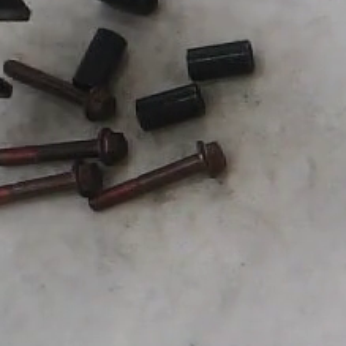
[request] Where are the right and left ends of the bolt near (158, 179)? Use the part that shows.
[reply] (224, 153) and (90, 205)
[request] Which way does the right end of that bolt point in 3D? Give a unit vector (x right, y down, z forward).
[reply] [0.90, -0.35, -0.26]
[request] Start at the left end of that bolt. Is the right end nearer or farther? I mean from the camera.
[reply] Nearer
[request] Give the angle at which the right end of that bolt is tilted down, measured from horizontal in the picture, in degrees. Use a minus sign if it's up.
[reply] -21
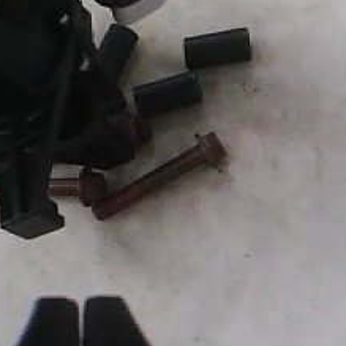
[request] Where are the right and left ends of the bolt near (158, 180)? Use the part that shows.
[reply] (221, 144) and (95, 215)
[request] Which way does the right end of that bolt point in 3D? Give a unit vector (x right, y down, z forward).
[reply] [0.86, -0.50, -0.09]
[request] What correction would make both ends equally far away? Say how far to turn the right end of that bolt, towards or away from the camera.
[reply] Turn it away from the camera by 6 deg
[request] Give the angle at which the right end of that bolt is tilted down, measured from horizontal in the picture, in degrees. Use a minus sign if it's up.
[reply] -30
